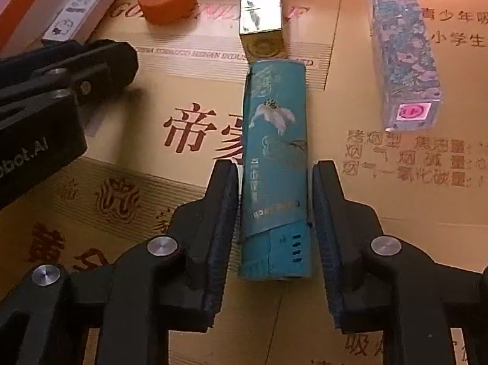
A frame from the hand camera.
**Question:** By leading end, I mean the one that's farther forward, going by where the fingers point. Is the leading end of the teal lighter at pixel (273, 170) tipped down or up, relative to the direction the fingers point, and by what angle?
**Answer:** 41° up.

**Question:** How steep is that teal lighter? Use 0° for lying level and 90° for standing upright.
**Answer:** 4°.

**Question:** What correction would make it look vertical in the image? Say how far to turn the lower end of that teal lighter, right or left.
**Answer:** 0°.

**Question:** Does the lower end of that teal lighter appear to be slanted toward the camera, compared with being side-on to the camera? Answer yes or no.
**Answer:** Yes.

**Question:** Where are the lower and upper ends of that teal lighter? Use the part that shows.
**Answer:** (274, 279) and (273, 59)

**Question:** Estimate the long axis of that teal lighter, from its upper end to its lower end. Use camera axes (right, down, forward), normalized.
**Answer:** (-0.03, 0.95, -0.30)

